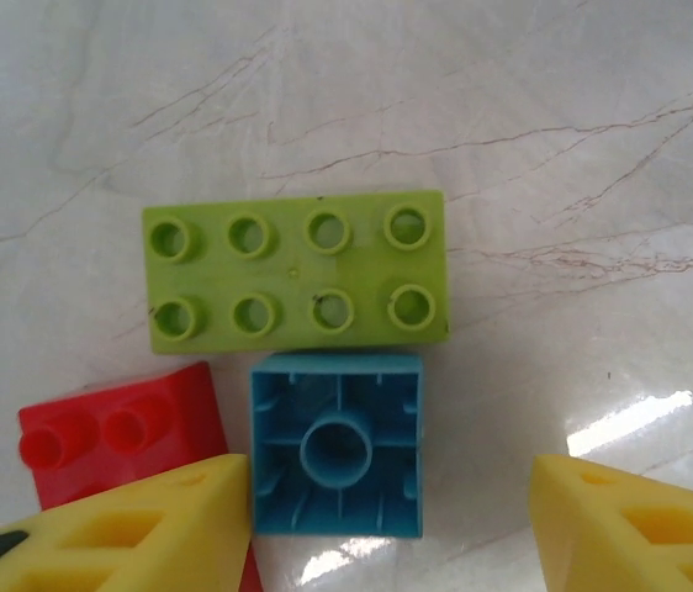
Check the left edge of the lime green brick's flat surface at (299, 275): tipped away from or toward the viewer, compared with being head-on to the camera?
away

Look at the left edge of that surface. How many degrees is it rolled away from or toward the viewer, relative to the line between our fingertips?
1 degree away

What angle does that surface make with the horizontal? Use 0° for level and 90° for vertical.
2 degrees

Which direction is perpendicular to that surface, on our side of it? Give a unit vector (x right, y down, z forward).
[-0.11, 0.01, -0.99]

